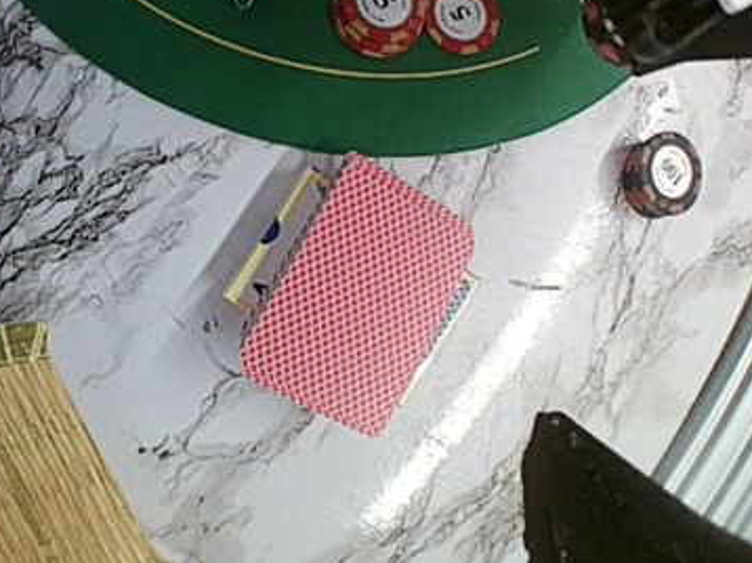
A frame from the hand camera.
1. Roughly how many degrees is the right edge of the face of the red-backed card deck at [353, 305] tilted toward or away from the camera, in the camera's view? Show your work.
Normal (right, down, forward): [0.23, 0.04, -0.97]
Result: Away by 12°.
